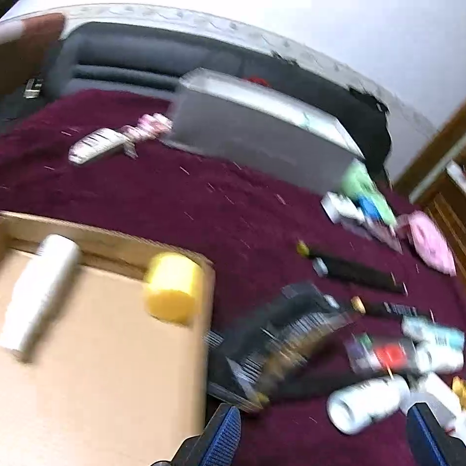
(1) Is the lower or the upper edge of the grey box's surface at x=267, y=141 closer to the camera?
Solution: upper
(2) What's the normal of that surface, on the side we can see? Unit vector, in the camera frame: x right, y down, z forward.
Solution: (-0.05, 0.64, -0.76)
